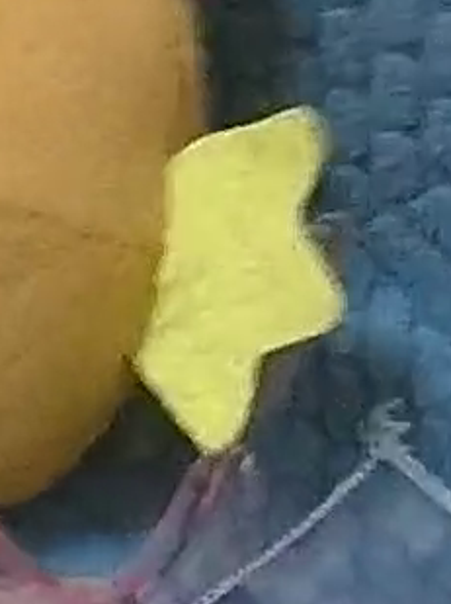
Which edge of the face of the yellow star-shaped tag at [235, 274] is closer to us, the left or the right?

Right

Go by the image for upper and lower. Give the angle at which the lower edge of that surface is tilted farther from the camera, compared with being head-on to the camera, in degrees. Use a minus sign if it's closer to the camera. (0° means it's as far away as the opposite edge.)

-7

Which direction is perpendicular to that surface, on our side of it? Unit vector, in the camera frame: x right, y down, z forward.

[-0.28, -0.10, -0.95]

